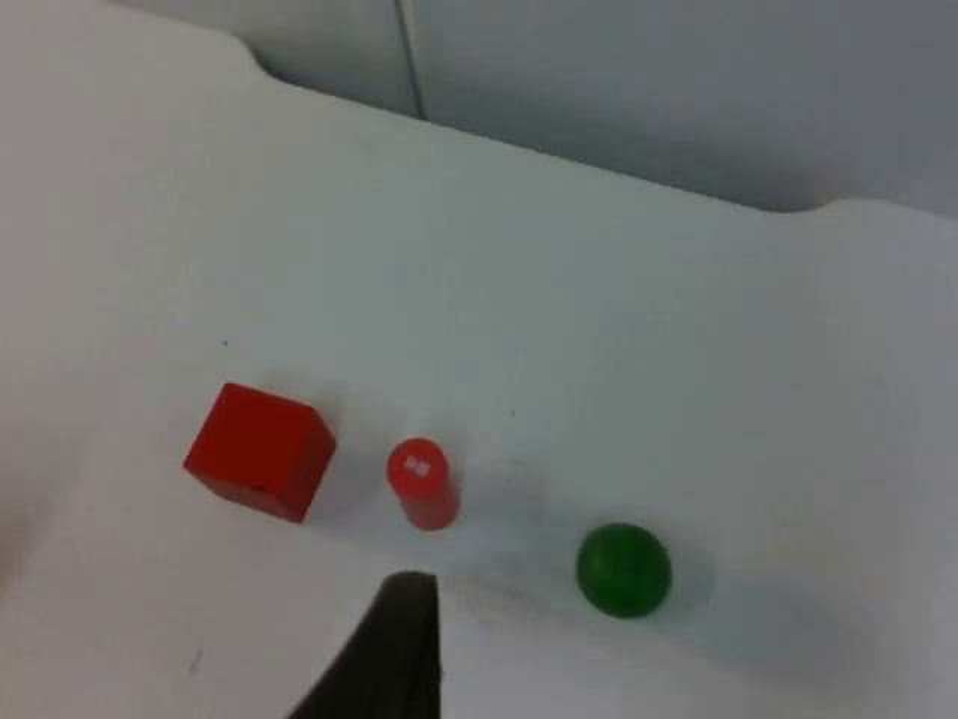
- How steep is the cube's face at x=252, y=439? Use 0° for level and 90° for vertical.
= 1 deg
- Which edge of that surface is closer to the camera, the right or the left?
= right
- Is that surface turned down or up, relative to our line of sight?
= up
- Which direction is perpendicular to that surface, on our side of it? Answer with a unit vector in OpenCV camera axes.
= (-0.08, -0.45, -0.89)
